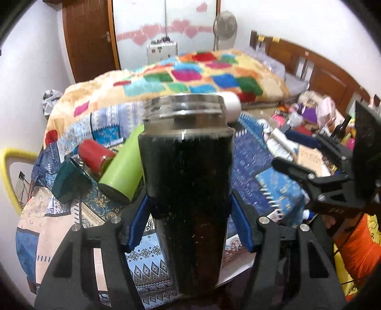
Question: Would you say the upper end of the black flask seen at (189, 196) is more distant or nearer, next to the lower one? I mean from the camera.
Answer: Nearer.

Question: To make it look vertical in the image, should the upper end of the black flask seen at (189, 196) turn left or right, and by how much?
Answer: Turn it 4 degrees right.

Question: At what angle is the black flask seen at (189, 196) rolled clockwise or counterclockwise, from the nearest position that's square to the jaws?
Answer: 4 degrees counterclockwise.

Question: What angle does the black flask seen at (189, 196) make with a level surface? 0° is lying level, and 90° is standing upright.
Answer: 51 degrees.

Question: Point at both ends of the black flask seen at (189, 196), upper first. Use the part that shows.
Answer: (183, 94) and (196, 295)

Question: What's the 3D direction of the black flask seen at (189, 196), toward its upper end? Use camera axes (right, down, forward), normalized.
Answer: (-0.06, -0.99, -0.16)

